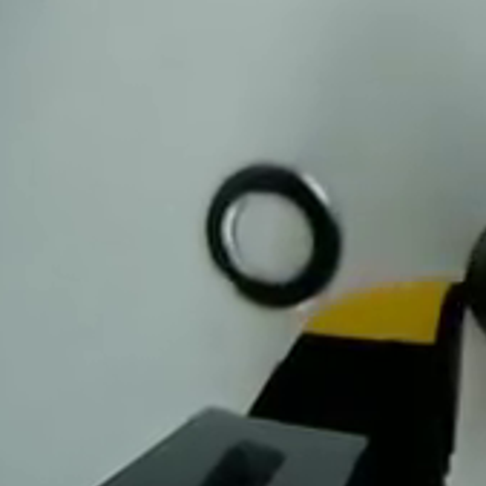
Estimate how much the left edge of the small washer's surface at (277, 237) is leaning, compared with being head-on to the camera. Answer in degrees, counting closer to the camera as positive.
-20
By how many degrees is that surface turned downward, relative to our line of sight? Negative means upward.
7
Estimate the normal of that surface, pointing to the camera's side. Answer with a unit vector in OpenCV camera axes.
(-0.39, 0.13, -0.91)
